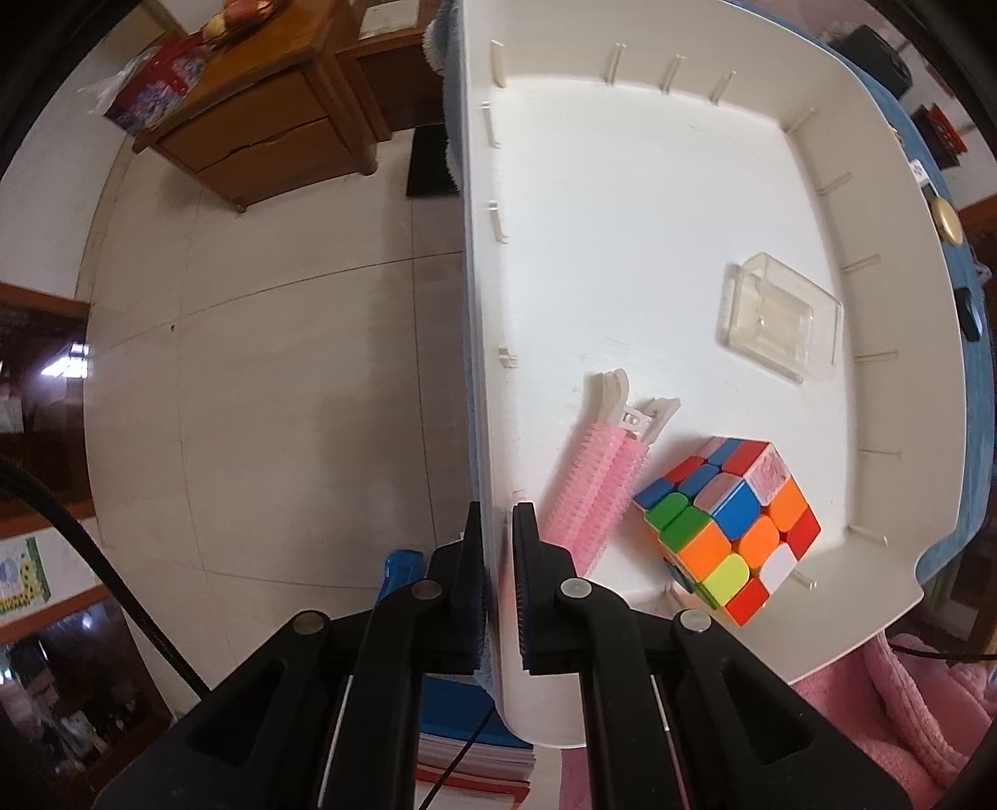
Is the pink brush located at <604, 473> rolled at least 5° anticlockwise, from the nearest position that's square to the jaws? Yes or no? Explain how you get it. Ends: upper <641, 376>; lower <561, 568>
Axis, lower to upper (right, down, forward): x=0.38, y=-0.92, z=0.04
Fingers: x=-0.01, y=-0.23, z=0.97
Result: No
